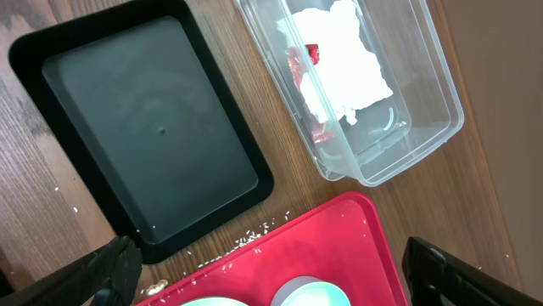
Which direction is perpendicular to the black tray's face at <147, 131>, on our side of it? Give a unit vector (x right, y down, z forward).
(0.32, 0.01, -0.95)
